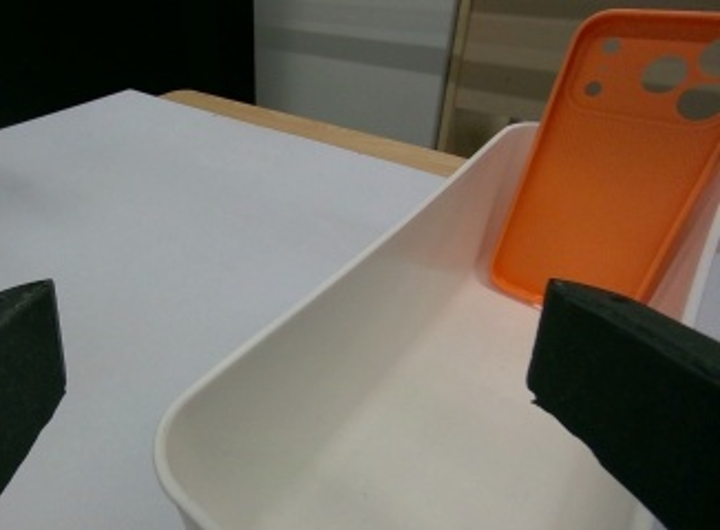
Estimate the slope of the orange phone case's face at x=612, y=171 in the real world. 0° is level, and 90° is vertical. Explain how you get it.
Normal (right, down, forward): (-0.51, 0.23, -0.83)
Up: (0.07, -0.81, -0.58)
Result: 75°.
